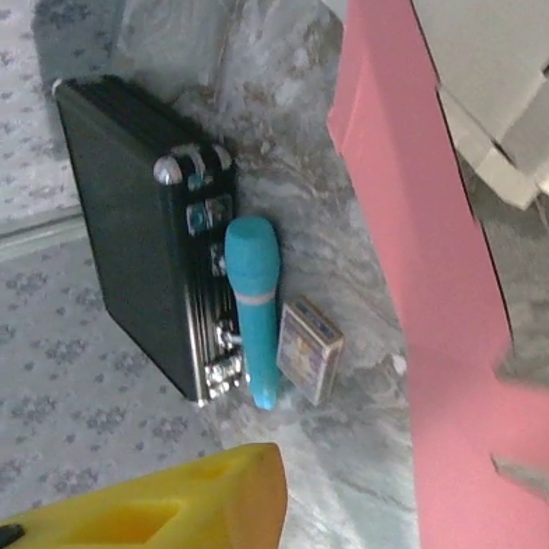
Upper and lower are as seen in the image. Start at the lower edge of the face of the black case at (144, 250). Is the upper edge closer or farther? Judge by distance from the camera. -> closer
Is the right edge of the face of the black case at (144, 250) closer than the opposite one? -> yep
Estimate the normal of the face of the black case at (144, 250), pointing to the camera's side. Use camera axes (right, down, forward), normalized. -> [-0.79, 0.38, -0.47]
